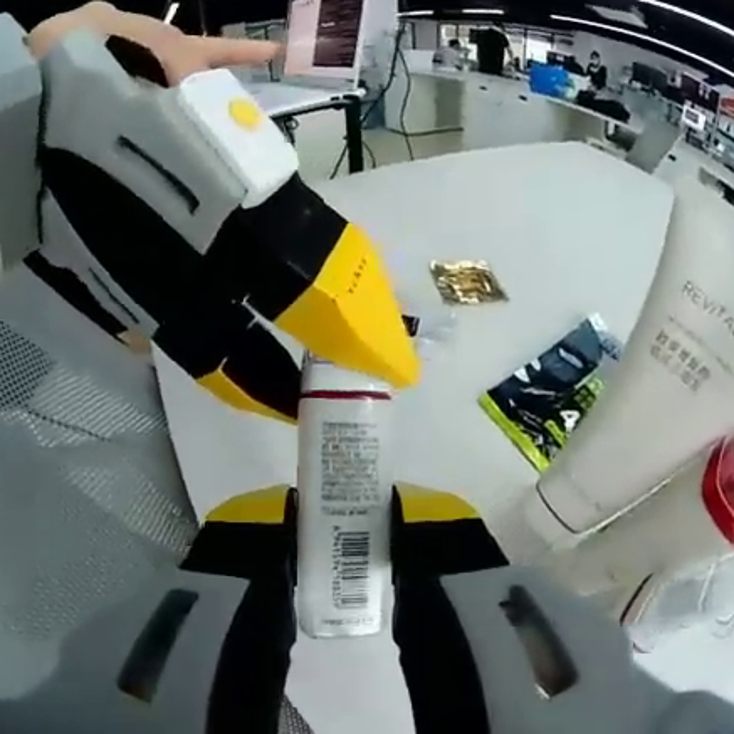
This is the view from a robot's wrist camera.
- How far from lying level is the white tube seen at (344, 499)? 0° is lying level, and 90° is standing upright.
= 27°
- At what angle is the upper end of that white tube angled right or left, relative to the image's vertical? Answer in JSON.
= {"direction": "right", "degrees": 2}
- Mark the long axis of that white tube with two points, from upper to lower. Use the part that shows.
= (348, 357) and (338, 638)
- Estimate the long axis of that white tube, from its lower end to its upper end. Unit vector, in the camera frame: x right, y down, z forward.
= (0.02, -0.98, 0.21)
